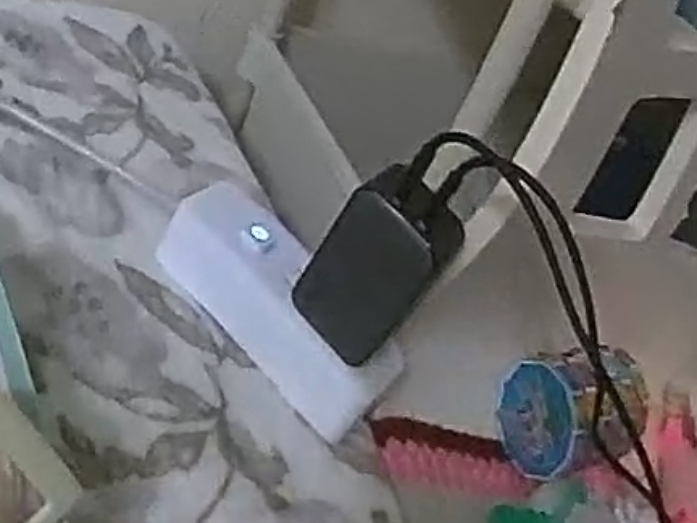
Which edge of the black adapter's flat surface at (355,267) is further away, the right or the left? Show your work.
Normal (right, down, forward): x=-0.42, y=0.32, z=-0.85
Result: Left

